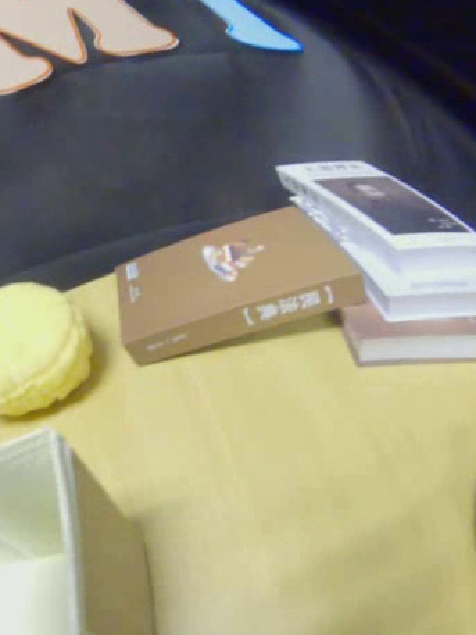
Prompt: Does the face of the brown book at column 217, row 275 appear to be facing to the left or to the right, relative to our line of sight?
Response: To the left

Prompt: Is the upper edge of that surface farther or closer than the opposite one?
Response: Farther

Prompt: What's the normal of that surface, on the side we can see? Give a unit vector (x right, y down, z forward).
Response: x=-0.30, y=-0.71, z=-0.63

